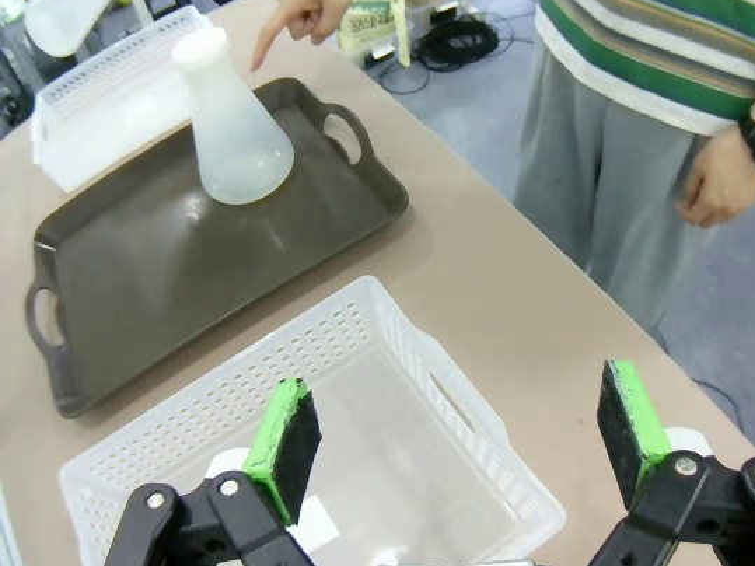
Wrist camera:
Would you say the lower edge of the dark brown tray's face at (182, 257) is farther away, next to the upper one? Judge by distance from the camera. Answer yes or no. no
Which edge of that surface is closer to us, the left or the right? the right edge
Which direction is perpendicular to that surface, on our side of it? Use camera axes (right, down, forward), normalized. (-0.15, -0.52, -0.84)
